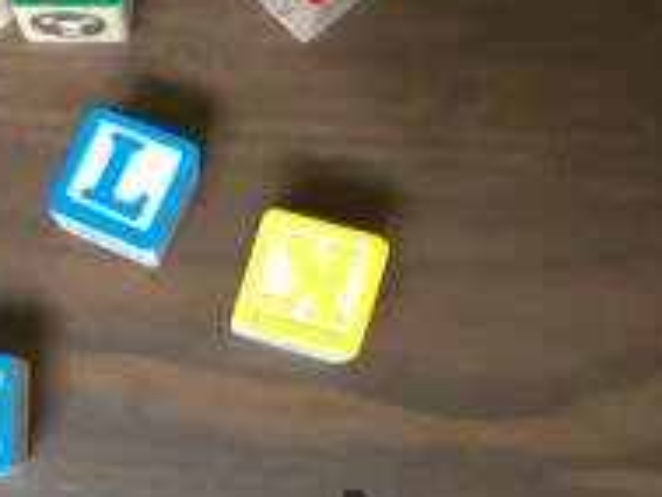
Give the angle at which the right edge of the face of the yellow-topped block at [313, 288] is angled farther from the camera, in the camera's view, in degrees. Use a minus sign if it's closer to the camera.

3

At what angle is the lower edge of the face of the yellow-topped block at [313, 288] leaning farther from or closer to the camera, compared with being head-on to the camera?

Closer by 7 deg.

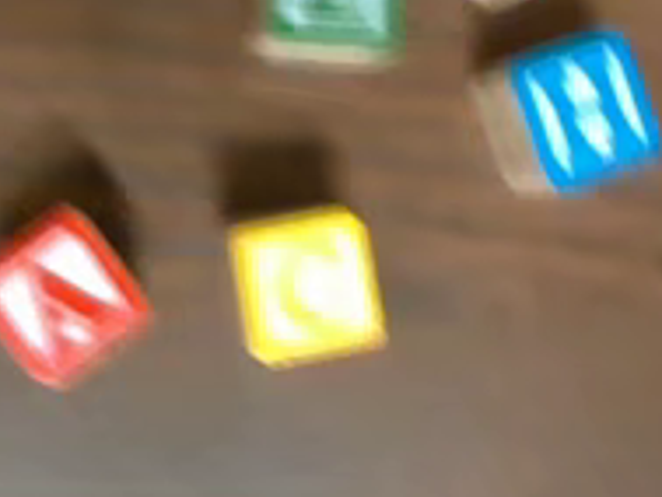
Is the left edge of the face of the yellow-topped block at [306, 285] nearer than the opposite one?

Yes.

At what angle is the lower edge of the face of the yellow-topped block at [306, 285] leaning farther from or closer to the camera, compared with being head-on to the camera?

Farther by 7 deg.

